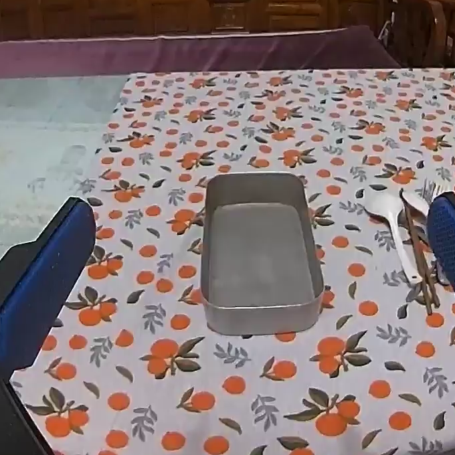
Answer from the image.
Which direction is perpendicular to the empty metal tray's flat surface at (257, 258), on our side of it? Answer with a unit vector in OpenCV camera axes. [-0.04, -0.69, -0.72]
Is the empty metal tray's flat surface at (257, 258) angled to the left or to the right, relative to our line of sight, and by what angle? 0°.
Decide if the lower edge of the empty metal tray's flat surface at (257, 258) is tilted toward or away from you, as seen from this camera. Toward me.
